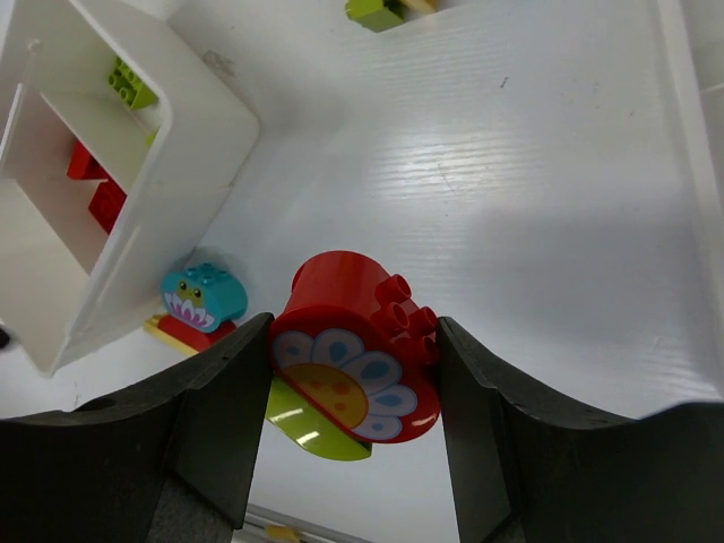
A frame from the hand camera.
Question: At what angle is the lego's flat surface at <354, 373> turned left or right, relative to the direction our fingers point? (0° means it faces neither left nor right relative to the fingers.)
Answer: 8° left.

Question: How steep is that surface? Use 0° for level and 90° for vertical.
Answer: 22°.

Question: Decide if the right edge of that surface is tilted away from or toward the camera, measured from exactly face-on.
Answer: Toward.

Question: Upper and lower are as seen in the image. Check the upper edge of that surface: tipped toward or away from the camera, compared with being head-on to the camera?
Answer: Toward.

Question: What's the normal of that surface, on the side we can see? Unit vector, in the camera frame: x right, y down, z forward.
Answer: x=-0.16, y=0.51, z=-0.85

